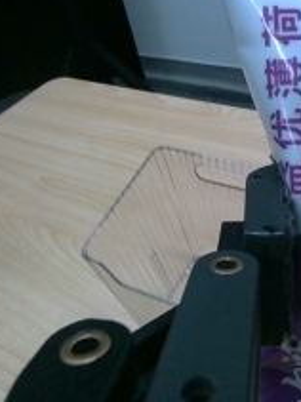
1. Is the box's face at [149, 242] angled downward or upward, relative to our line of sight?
downward
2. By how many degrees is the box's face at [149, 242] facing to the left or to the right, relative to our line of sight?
51 degrees to the right
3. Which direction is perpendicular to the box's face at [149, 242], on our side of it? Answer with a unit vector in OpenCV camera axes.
(0.75, 0.21, -0.62)
